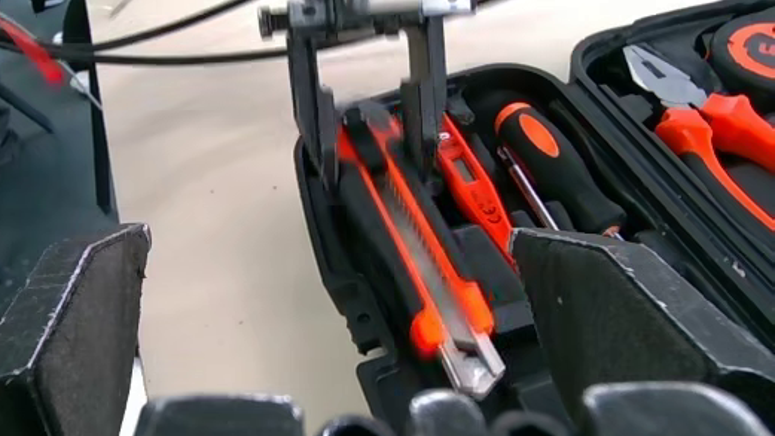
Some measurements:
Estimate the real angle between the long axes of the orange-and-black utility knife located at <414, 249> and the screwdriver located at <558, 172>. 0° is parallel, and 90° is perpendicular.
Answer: 3°
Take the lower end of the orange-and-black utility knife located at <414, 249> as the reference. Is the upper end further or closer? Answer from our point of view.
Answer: further
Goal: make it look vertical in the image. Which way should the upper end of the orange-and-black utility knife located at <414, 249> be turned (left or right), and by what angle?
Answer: turn it right by 26°
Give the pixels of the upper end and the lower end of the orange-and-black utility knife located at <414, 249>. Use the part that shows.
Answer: <346, 110> and <487, 395>
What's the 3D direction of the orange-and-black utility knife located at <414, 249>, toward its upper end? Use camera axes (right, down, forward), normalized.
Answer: (-0.36, -0.75, 0.55)
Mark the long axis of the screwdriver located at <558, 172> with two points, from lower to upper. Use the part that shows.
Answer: <616, 239> and <503, 108>
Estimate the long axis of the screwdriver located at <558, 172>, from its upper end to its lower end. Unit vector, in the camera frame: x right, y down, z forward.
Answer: (0.40, 0.72, -0.56)
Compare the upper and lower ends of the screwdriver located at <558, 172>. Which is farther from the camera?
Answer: upper
